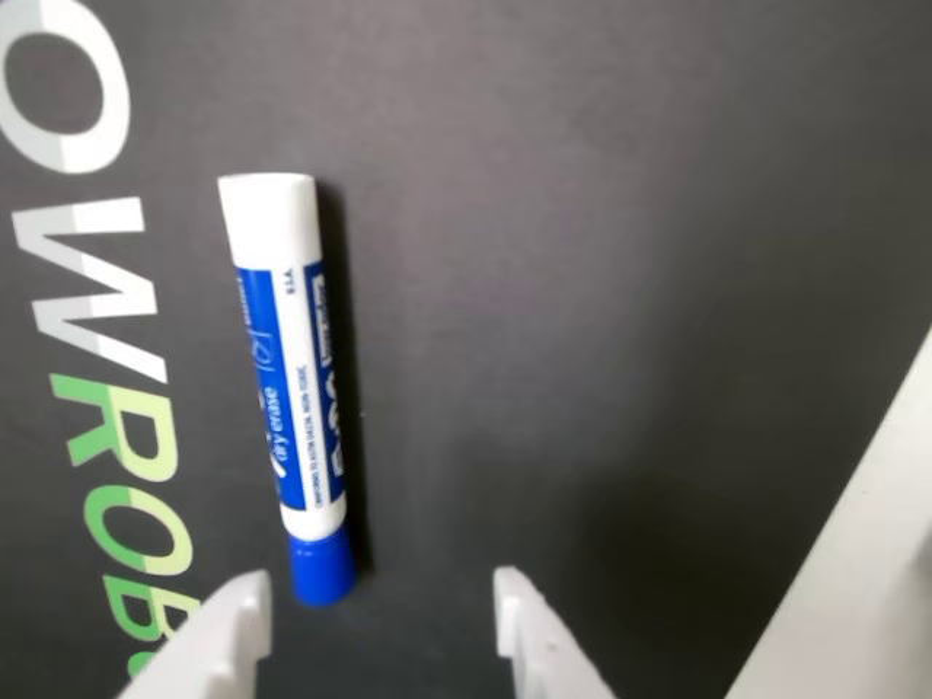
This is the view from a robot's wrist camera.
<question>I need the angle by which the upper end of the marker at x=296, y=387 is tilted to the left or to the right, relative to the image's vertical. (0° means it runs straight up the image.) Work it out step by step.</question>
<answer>Ends: upper x=266, y=173; lower x=325, y=604
Result: left by 8 degrees</answer>
